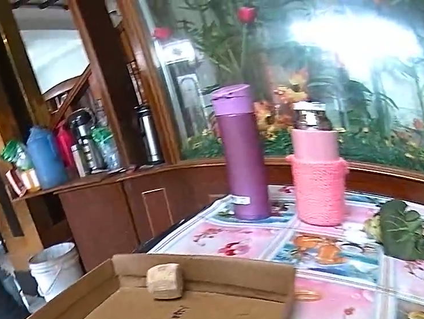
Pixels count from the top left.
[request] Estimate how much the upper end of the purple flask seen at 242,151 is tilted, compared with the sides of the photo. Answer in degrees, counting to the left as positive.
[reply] 10
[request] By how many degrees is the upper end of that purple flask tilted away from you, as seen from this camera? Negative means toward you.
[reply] -6
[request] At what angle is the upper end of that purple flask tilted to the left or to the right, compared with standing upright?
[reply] Left by 2°.
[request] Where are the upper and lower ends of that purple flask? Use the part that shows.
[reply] 228,85 and 252,219
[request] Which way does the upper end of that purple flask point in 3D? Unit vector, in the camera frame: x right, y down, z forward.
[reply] [-0.16, -0.98, -0.12]
